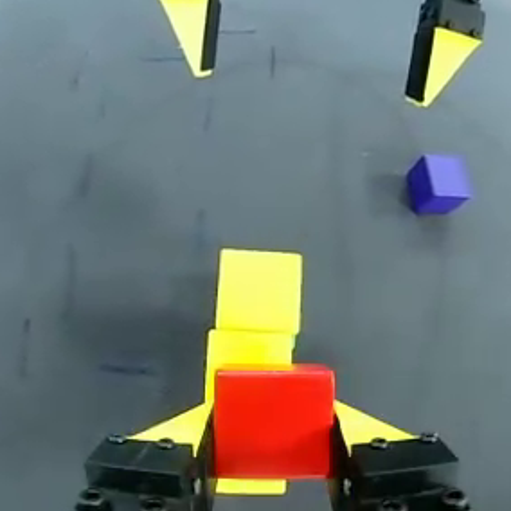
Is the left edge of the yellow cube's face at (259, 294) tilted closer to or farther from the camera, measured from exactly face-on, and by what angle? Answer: closer by 1°
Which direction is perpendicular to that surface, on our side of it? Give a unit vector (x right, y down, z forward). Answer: (0.01, -0.24, -0.97)
